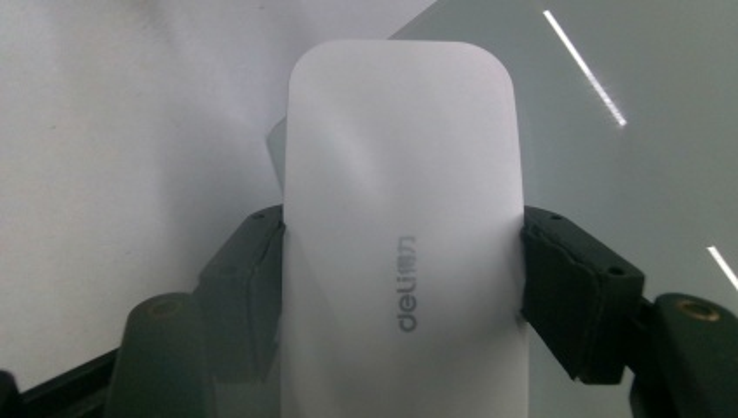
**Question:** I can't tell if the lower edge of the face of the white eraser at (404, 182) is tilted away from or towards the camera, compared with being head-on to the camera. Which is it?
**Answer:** towards

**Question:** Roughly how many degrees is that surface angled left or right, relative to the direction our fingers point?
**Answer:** right by 1 degree

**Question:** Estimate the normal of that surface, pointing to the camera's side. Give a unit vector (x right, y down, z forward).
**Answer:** x=0.03, y=-0.22, z=-0.98

